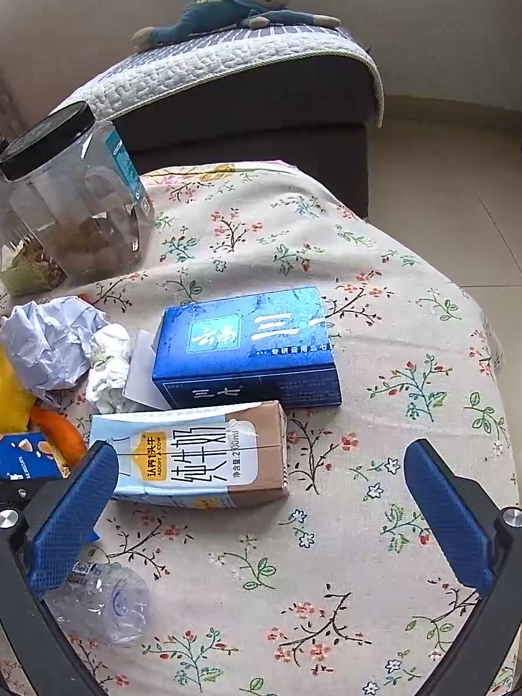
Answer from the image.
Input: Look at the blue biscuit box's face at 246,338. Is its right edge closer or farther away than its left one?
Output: Closer.
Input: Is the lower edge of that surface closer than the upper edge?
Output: Yes.
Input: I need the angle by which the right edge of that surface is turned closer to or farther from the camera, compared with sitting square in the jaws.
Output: Closer to the camera by 11 degrees.
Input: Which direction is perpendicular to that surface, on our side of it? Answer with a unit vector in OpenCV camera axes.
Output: x=-0.19, y=-0.52, z=-0.83
